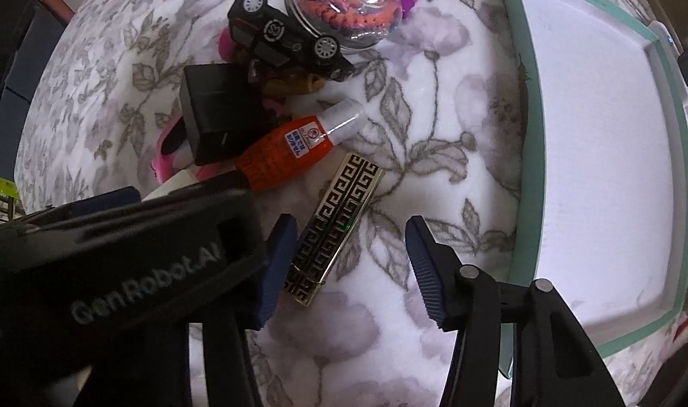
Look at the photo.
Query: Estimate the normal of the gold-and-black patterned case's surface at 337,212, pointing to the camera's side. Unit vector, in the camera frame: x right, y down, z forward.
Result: [-0.14, -0.08, -0.99]
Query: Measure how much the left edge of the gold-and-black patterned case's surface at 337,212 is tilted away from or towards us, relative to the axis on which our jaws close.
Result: Away by 7°.
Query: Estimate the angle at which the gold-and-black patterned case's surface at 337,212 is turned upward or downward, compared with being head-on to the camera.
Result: Up by 3°.
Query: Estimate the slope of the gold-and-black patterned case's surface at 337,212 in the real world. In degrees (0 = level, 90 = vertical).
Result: 1°.
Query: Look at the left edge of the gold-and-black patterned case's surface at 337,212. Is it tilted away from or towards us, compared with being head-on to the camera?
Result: Away.
